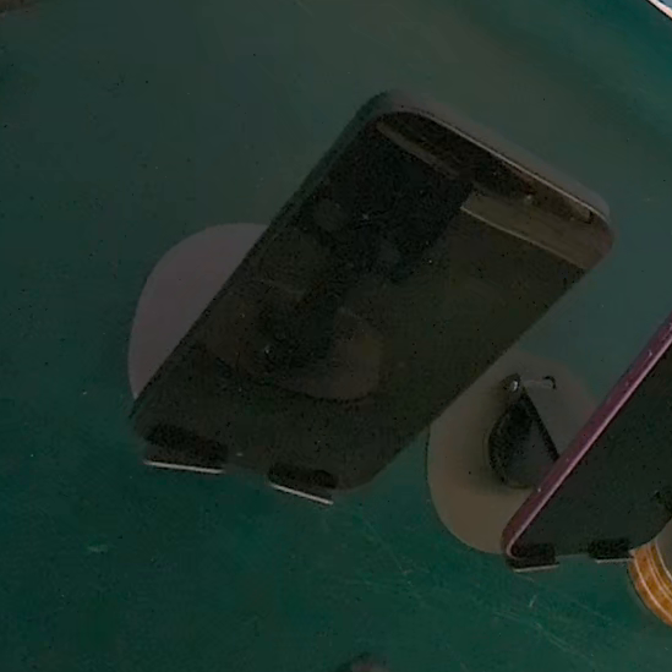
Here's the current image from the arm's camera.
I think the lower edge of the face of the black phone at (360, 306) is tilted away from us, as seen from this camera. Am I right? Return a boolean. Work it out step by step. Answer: Normal (right, down, forward): (-0.16, 0.76, -0.63)
Result: True
